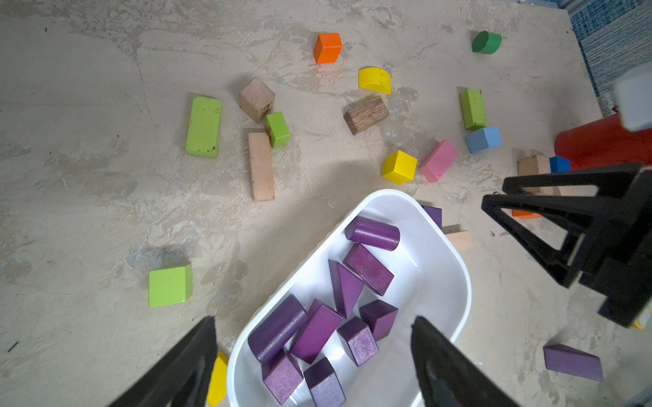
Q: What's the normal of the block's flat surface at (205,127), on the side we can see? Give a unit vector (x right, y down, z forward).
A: (0.28, -0.14, -0.95)
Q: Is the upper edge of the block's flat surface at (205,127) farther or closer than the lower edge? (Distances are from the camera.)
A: Farther.
